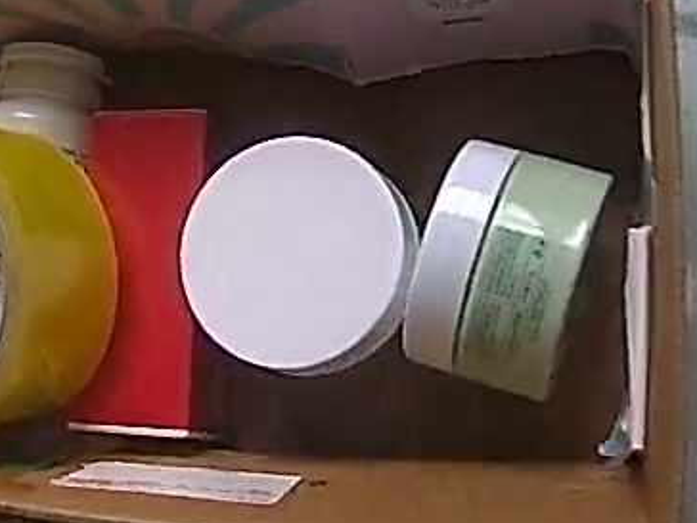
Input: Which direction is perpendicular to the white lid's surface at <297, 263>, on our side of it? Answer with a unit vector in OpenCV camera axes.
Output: (-0.28, -0.18, -0.94)
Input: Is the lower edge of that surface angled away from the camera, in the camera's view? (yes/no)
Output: No.
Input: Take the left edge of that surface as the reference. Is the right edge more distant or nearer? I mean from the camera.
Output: Nearer.
